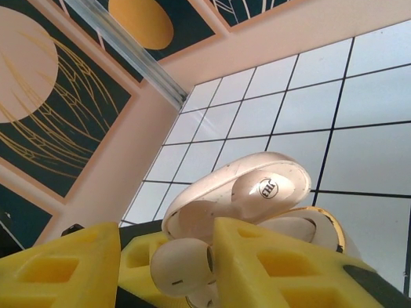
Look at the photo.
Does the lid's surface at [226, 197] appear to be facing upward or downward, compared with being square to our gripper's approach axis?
Upward
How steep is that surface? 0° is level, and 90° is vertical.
72 degrees
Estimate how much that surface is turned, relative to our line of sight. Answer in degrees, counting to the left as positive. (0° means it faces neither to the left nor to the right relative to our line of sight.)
-4
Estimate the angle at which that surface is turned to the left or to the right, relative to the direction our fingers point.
To the left by 7 degrees
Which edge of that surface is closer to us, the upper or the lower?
The upper edge
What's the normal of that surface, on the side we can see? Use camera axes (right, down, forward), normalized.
[0.01, 0.37, -0.93]
